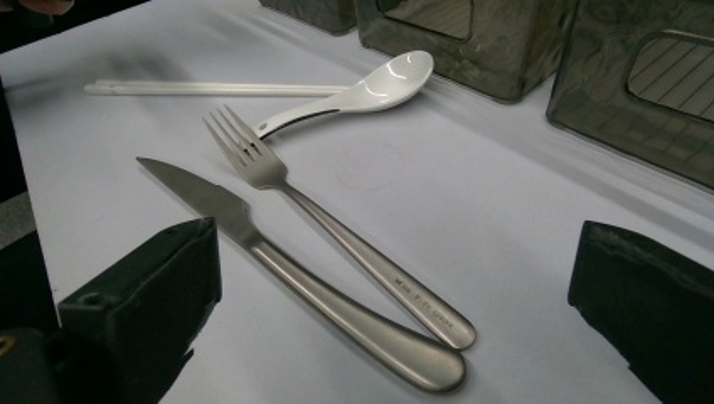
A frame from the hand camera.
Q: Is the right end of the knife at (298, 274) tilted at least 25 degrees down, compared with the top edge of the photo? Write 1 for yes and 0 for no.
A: 1
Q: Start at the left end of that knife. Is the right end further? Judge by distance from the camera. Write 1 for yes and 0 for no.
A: 0
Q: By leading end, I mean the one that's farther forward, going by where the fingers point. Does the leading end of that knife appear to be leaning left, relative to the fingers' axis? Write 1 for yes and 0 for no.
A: 1
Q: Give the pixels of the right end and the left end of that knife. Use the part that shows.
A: (454, 396) and (144, 151)
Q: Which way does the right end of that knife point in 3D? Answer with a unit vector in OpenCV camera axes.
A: [0.75, 0.43, -0.51]
